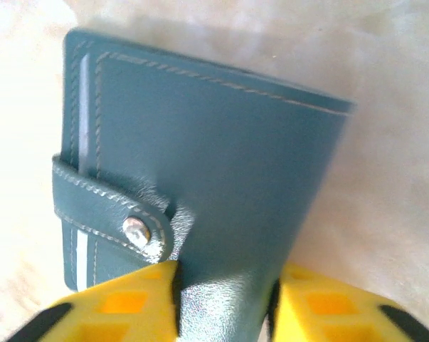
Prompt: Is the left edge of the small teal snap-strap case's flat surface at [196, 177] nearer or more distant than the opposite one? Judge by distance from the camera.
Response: more distant

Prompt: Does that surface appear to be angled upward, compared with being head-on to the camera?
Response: no

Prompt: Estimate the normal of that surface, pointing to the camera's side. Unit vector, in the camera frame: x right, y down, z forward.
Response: (-0.35, 0.25, -0.90)

